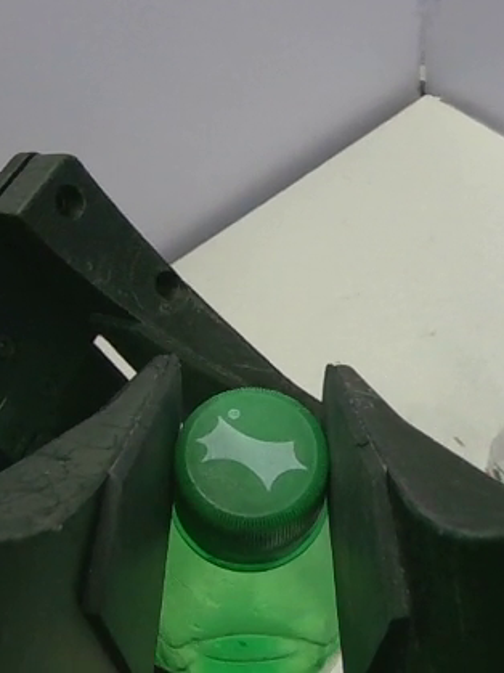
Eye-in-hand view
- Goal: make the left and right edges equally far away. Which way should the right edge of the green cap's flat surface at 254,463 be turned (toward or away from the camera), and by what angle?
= 0°
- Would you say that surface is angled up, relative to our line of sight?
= Yes
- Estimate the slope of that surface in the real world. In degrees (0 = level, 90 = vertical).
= 11°
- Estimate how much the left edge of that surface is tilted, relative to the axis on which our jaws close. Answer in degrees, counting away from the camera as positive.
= 0
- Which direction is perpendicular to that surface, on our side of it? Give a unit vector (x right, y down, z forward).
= (-0.01, -0.50, -0.87)
